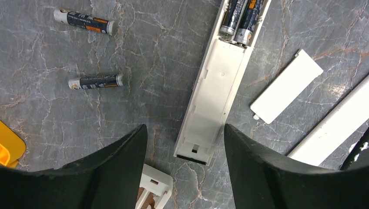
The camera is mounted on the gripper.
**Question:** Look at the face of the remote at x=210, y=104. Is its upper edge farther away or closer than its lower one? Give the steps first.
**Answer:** Normal (right, down, forward): [0.03, 0.23, -0.97]
Result: closer

